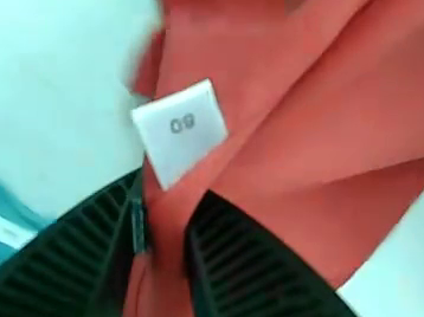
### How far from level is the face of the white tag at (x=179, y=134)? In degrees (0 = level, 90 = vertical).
18 degrees

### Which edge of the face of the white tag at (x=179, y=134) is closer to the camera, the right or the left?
the left edge

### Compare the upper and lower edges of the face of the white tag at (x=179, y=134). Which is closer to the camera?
the upper edge

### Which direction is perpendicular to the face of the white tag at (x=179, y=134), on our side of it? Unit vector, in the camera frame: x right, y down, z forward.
[0.22, 0.20, -0.95]

